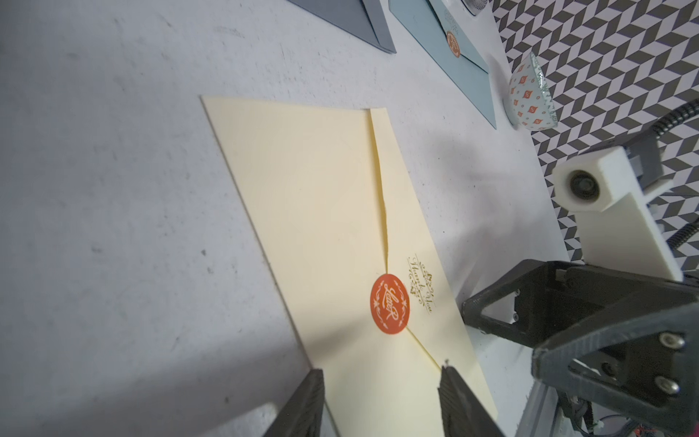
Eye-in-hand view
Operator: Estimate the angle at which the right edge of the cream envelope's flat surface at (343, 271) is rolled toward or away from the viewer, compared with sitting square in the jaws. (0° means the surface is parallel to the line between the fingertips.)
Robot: 42 degrees away from the viewer
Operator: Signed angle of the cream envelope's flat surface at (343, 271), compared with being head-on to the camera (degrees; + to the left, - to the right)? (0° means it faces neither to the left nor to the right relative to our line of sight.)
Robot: -36
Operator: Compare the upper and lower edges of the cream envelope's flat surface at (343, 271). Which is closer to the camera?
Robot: the lower edge
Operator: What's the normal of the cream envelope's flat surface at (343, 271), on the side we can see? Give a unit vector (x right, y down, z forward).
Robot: x=0.60, y=-0.28, z=-0.75
